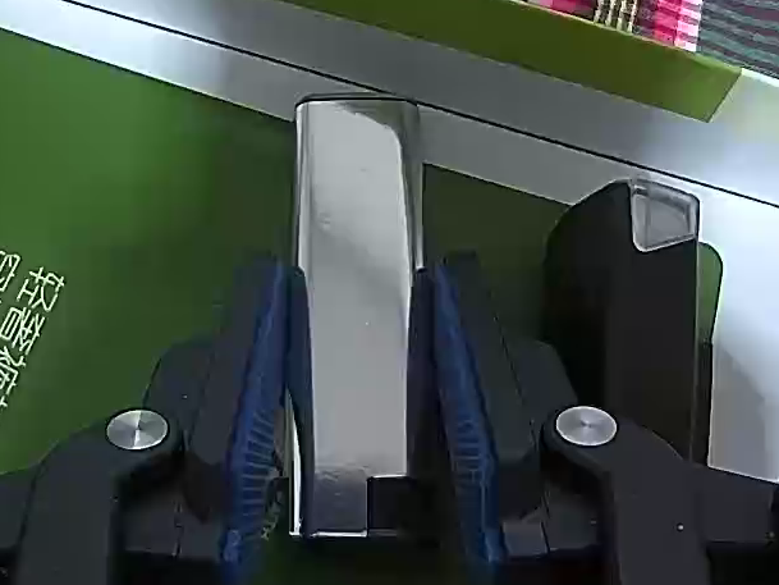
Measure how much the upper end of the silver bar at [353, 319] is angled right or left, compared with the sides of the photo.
Right by 2°
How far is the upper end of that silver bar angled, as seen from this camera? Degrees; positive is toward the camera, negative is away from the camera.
-17
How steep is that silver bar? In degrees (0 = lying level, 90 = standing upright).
0°
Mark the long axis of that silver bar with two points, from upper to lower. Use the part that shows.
[359, 97] and [347, 538]
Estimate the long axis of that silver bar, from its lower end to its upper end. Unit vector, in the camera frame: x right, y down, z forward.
x=0.01, y=-0.95, z=0.31
